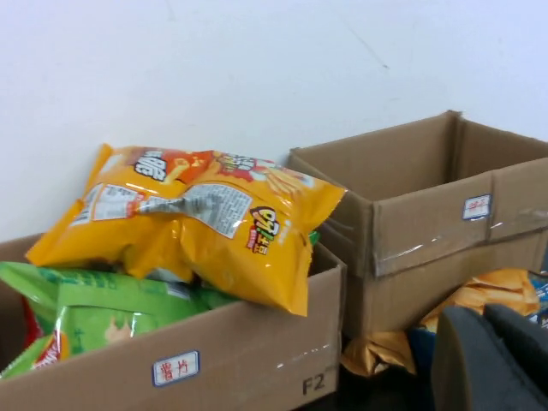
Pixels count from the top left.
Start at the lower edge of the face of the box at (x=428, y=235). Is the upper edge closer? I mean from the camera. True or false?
true

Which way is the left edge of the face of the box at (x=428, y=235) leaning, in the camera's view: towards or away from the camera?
towards

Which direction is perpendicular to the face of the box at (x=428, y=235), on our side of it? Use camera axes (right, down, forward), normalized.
(0.43, 0.44, -0.79)

